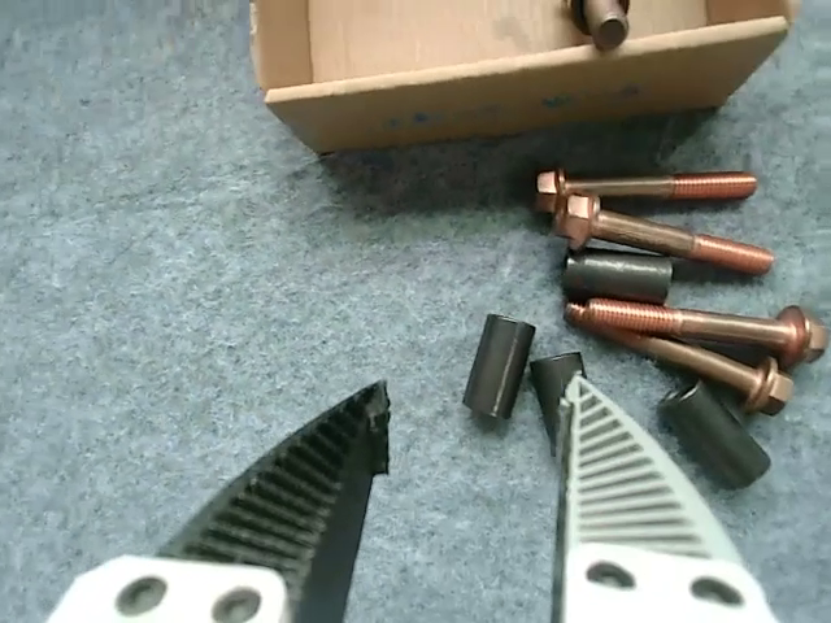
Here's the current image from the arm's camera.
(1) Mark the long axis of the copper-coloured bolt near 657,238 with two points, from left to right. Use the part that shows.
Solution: 556,215 and 771,264
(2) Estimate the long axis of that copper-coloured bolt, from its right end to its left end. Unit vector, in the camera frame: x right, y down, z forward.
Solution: [-0.97, -0.20, -0.13]
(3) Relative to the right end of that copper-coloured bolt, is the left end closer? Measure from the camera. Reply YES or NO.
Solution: YES
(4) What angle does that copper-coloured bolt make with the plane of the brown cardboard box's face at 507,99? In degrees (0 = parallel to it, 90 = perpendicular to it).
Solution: 15 deg.
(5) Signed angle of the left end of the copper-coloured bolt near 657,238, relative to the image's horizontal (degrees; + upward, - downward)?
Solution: 13
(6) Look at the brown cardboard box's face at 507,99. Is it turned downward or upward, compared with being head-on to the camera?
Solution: Downward.
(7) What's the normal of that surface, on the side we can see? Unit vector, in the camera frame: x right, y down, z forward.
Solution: [0.07, 1.00, -0.07]
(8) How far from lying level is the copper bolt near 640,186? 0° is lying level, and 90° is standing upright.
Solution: 7 deg.
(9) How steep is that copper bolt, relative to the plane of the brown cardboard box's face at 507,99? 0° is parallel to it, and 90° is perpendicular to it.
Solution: 4 deg.
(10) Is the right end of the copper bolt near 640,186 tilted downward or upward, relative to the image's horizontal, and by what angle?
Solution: 0 deg.
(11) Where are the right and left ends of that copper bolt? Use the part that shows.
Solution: 755,186 and 537,187
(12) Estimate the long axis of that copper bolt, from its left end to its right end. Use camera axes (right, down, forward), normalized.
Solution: [1.00, 0.00, -0.03]
